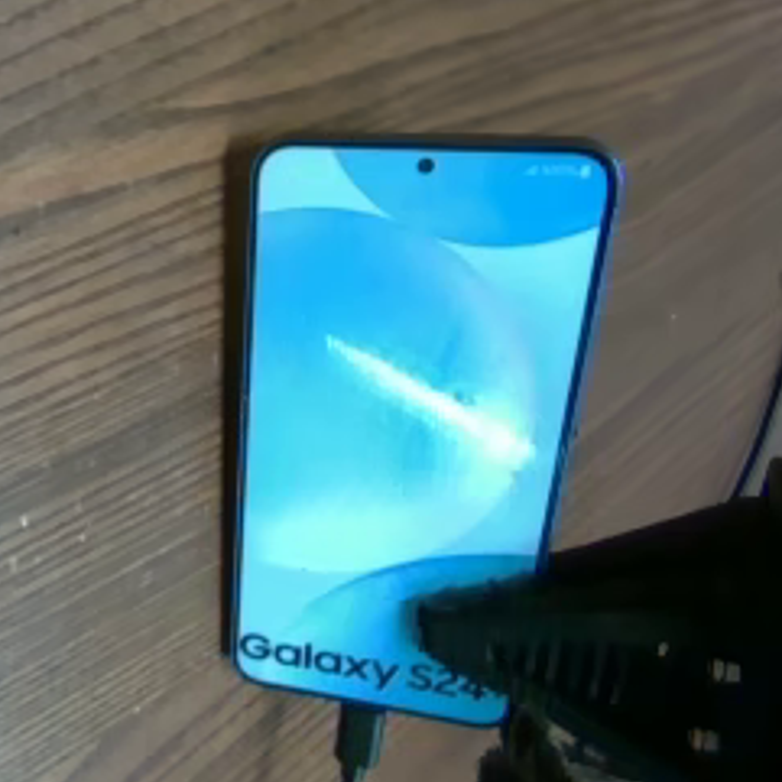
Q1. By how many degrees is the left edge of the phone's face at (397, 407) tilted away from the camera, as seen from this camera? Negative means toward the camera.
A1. 0

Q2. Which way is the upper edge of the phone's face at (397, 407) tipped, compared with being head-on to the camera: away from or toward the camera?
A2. Toward

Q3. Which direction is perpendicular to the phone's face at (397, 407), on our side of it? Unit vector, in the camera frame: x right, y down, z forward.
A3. (-0.01, 0.41, -0.91)

